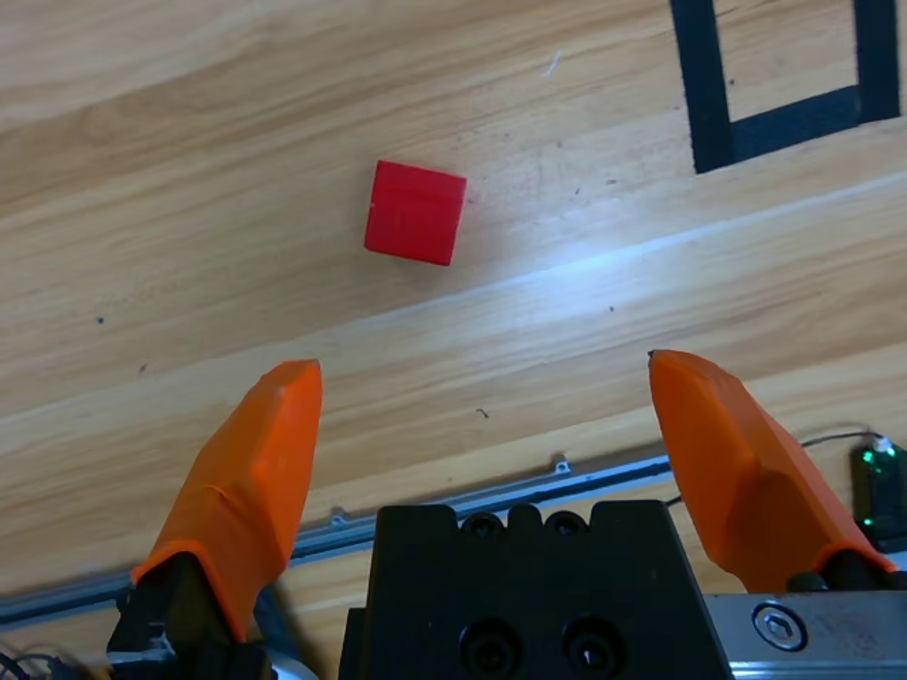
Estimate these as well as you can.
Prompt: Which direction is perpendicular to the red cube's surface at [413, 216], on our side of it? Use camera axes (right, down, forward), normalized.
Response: [-0.02, 0.27, -0.96]

